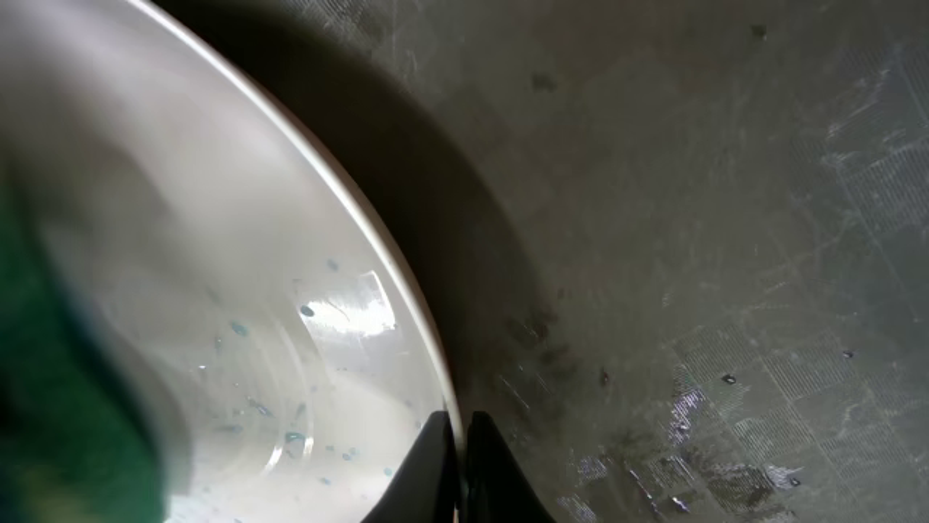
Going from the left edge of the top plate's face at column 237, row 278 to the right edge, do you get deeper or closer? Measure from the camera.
Closer

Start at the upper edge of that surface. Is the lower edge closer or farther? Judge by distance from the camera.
Farther

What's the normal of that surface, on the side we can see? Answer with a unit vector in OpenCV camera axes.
(-0.18, 0.41, -0.89)

